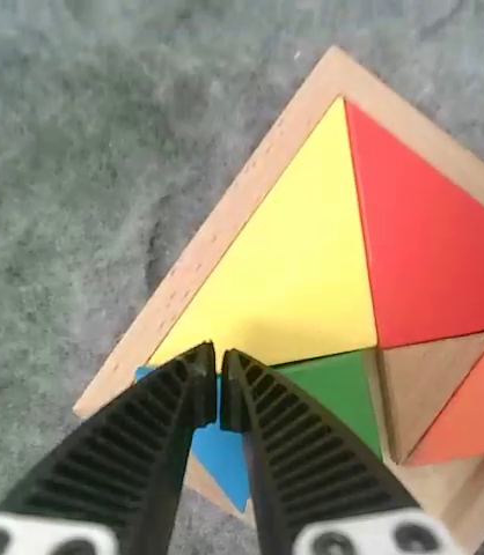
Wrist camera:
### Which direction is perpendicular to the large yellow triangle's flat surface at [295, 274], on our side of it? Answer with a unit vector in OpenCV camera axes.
[0.05, 0.09, -0.99]

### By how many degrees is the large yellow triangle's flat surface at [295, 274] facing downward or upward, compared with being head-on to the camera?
5 degrees down

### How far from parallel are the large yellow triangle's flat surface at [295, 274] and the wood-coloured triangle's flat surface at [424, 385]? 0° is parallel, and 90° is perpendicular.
1 degree

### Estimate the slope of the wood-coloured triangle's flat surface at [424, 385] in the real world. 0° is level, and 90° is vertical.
0 degrees

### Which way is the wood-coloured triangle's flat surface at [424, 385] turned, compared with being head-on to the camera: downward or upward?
down

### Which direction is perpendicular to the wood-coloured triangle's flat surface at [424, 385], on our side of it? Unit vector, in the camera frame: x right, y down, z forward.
[0.06, 0.11, -0.99]

